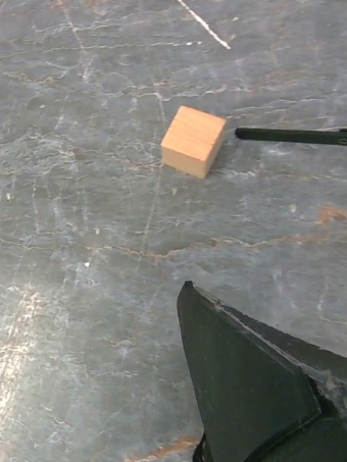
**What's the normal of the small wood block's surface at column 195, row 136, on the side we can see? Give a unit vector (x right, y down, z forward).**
(-0.07, -0.25, -0.97)

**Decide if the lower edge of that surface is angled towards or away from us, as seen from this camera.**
towards

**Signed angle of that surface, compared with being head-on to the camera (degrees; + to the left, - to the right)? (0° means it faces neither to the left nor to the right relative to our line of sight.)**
3

